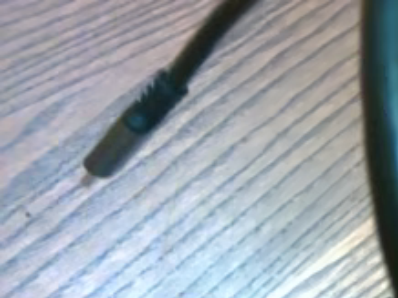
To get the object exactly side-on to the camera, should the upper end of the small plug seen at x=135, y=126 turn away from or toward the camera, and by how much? turn it toward the camera by 19°
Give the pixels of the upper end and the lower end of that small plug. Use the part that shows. x=177, y=79 and x=92, y=174
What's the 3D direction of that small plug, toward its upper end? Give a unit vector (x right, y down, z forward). (0.56, -0.75, 0.34)
